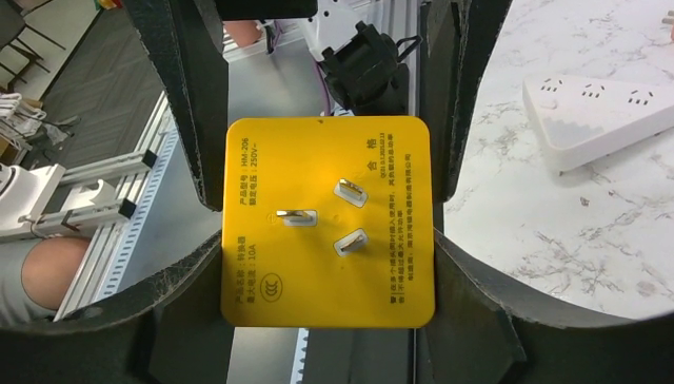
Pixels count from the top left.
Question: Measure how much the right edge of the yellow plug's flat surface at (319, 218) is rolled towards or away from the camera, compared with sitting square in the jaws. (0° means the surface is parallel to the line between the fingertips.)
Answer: 2 degrees towards the camera

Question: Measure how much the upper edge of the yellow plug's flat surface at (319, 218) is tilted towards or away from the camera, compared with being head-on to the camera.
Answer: 4 degrees away from the camera

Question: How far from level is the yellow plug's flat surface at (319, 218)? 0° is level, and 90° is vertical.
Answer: 34 degrees

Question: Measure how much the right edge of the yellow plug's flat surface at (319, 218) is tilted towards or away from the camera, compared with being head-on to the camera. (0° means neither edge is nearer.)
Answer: 5 degrees towards the camera

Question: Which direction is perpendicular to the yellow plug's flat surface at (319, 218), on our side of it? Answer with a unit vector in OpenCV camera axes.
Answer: [-0.04, -0.13, -0.99]

